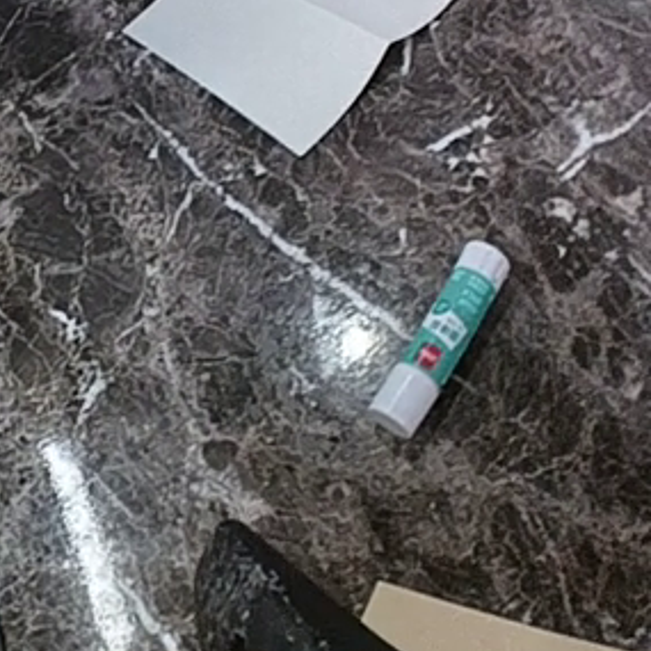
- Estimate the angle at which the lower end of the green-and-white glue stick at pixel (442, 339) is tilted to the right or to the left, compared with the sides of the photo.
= 31 degrees left
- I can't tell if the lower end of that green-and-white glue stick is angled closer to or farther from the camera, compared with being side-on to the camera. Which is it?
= closer
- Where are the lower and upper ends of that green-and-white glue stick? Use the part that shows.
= (385, 428) and (494, 247)
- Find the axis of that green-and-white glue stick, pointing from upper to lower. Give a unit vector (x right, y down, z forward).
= [-0.56, 0.79, -0.26]
